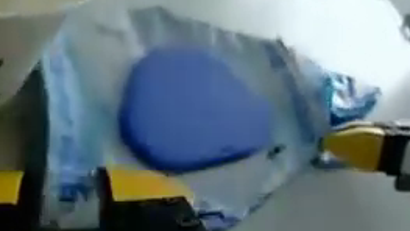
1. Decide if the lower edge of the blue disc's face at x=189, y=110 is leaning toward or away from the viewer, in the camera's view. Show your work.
Normal (right, down, forward): [0.64, -0.43, -0.64]
Result: toward
